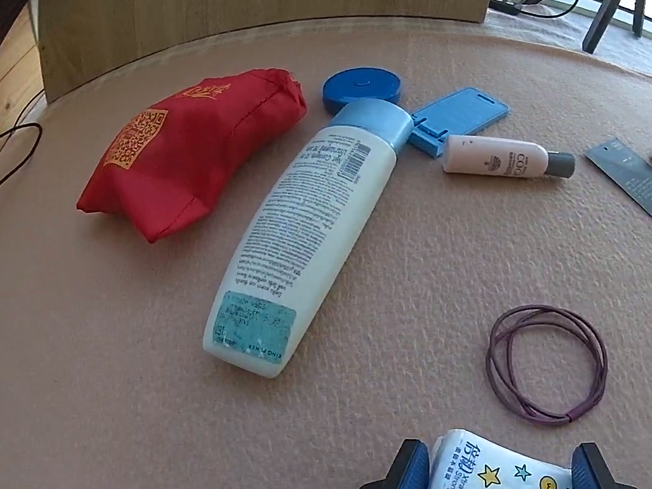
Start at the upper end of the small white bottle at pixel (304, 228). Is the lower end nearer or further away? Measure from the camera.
nearer

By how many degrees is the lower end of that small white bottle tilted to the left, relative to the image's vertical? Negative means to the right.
30

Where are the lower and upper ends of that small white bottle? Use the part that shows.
(238, 367) and (390, 101)

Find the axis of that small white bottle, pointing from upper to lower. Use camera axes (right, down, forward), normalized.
x=-0.41, y=0.80, z=-0.44

